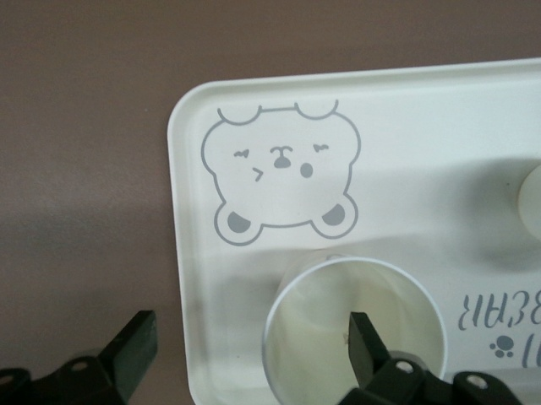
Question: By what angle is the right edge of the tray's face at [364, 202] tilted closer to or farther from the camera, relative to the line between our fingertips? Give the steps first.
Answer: Normal (right, down, forward): x=-0.01, y=0.01, z=-1.00
Line between the fingertips: x=1.00, y=-0.02, z=-0.01
Result: 0°

